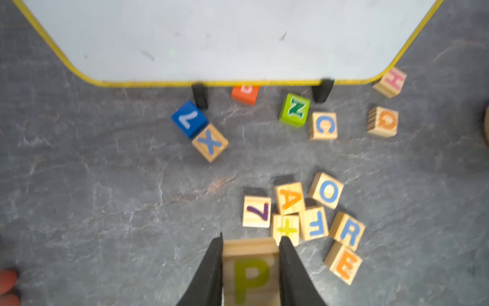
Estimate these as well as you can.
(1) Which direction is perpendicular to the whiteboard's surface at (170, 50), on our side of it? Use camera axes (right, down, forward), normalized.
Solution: x=0.11, y=0.84, z=-0.53
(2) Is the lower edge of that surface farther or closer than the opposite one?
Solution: farther
